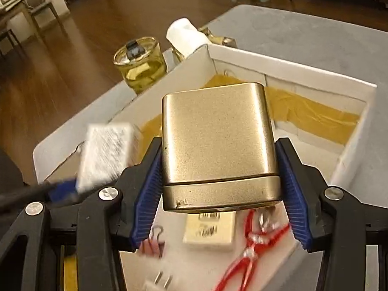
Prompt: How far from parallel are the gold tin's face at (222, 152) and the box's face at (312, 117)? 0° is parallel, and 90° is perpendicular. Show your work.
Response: Normal (right, down, forward): (-0.20, -0.27, -0.94)
Other normal: (-0.68, 0.68, -0.26)
Result: 78°

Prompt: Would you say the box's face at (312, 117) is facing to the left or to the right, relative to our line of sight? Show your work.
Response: Normal (right, down, forward): (-0.68, 0.68, -0.26)
Result: Left

